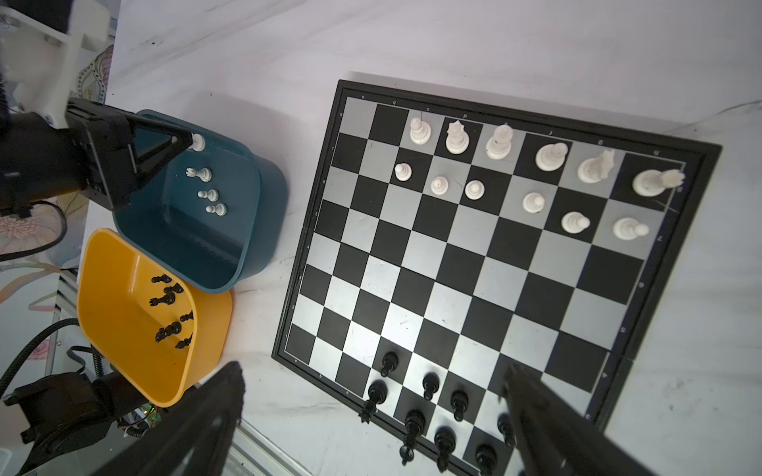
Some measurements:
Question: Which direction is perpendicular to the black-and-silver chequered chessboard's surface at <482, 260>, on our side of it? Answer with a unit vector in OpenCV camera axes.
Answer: [-0.32, 0.06, -0.95]

